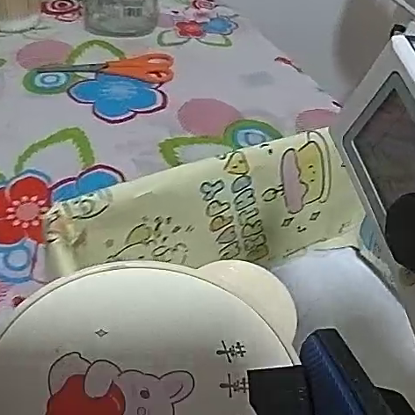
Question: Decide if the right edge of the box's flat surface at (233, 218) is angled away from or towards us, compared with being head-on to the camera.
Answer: Away.

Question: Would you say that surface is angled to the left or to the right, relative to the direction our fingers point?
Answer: Right.

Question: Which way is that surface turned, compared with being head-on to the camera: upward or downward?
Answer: Down.

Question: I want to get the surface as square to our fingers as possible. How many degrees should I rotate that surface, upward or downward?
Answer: Turn it up by 18°.

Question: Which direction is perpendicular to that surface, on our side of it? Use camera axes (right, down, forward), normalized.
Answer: [0.47, 0.55, -0.69]

